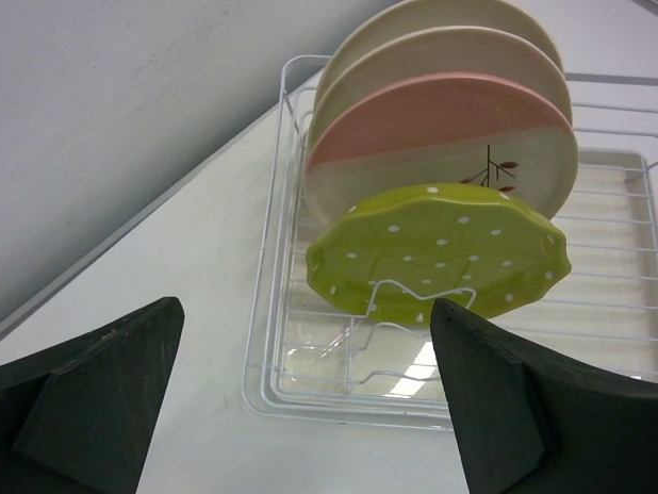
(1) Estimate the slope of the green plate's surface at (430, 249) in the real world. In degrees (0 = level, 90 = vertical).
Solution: 79°
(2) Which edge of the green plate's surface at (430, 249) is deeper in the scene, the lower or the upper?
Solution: lower
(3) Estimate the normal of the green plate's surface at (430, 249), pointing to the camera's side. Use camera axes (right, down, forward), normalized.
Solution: (-0.05, 0.87, -0.49)
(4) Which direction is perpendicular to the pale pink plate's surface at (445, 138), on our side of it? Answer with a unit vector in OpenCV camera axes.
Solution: (-0.08, 0.82, -0.56)
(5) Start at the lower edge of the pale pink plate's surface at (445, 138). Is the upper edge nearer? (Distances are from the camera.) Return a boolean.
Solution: true
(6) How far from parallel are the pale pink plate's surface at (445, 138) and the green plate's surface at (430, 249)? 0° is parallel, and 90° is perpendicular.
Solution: 5°
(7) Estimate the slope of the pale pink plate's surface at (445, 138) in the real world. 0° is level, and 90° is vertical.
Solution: 74°
